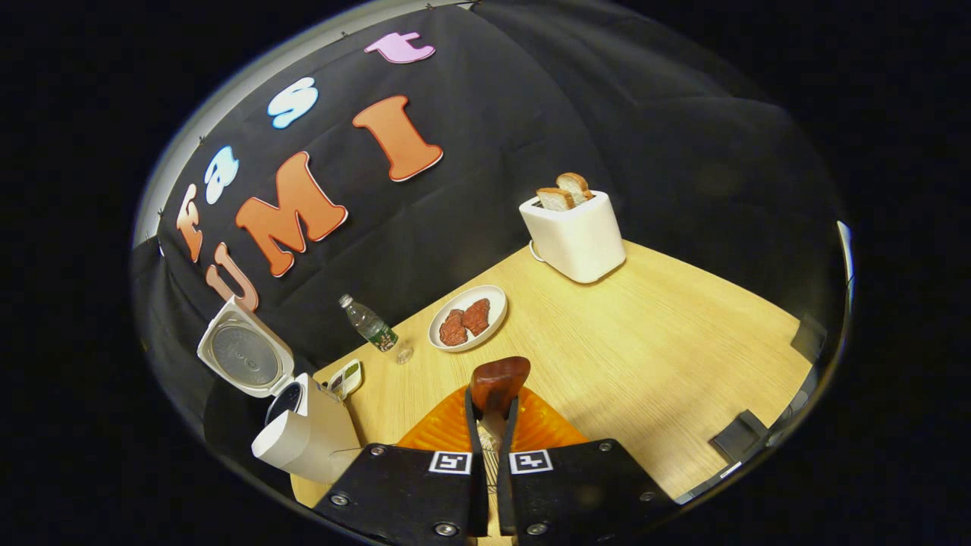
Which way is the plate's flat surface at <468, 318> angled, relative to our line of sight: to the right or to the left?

To the left.

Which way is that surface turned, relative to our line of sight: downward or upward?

Upward.

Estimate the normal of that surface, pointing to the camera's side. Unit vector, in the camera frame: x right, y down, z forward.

x=-0.47, y=-0.76, z=-0.44

